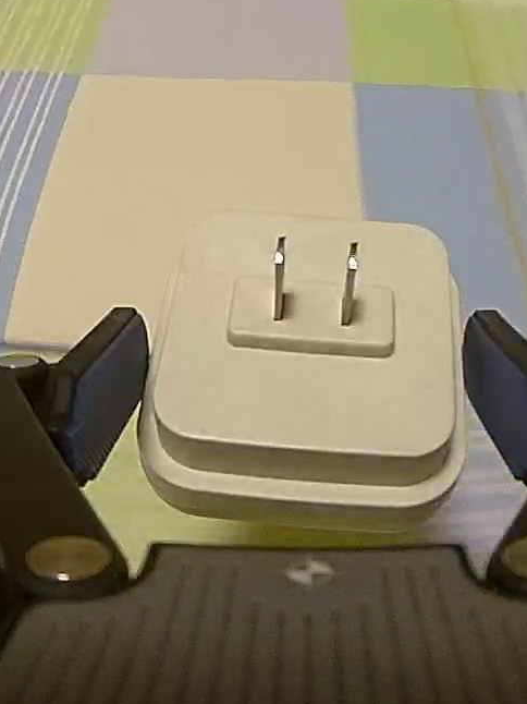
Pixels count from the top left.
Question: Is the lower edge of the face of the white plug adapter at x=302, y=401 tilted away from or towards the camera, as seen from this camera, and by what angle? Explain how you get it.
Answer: Normal (right, down, forward): [-0.01, -0.52, -0.85]
Result: Towards by 28°

